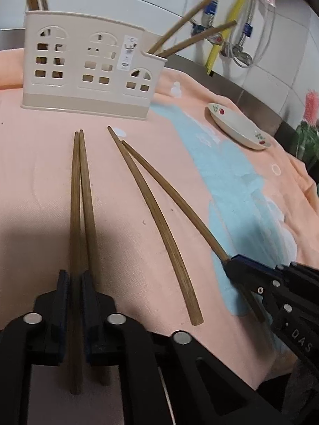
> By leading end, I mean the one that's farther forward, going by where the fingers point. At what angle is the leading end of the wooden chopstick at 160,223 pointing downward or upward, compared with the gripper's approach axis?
Up by 40 degrees
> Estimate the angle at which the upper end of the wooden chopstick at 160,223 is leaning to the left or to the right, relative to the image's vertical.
Left by 24 degrees
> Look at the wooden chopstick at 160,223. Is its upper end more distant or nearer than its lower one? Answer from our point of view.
More distant
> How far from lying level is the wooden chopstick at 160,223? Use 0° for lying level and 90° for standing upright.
0 degrees
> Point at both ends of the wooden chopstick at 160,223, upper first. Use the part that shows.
108,126 and 199,324
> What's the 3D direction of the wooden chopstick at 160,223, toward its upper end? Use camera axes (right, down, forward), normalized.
[-0.39, -0.78, 0.49]
